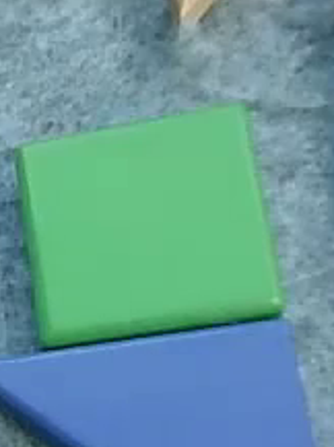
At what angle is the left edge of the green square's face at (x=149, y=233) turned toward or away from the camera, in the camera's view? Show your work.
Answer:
Normal (right, down, forward): [0.05, -0.44, -0.90]
Result: 3 degrees toward
